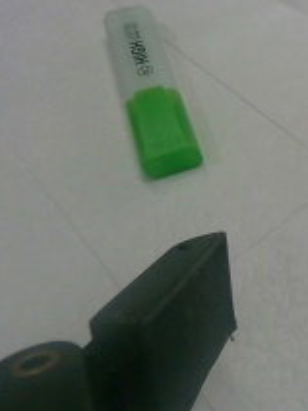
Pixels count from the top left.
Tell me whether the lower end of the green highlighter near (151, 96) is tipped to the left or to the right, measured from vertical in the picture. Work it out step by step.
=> Ends: lower (175, 174); upper (124, 8)
Result: to the right
